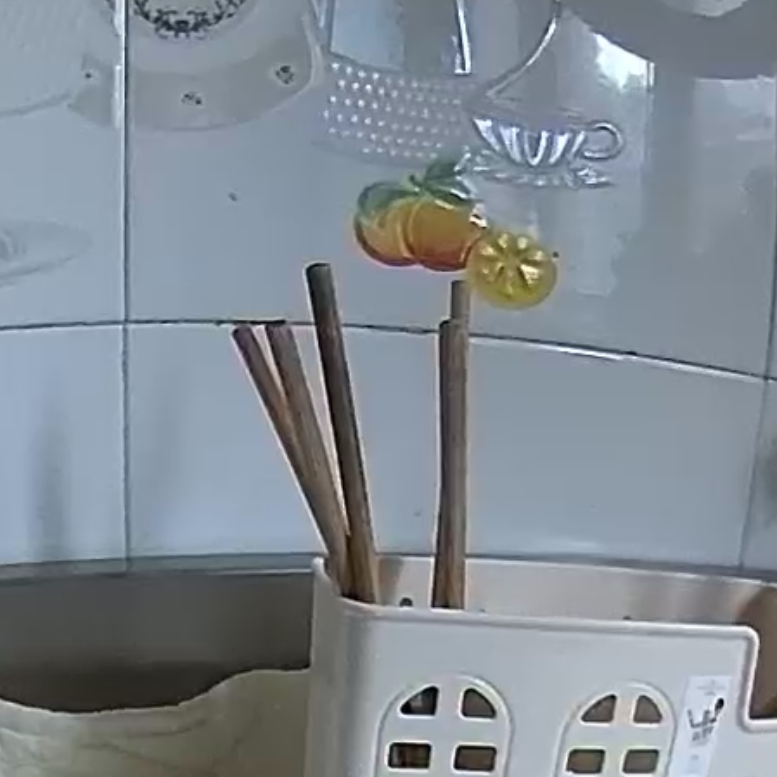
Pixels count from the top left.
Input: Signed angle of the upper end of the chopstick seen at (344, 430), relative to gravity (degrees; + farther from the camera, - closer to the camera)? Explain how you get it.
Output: Ends: upper (317, 262); lower (368, 601)
Axis, lower to upper (right, down, forward): [-0.11, -0.97, -0.21]
Up: [0.07, -0.99, -0.10]
Result: -6
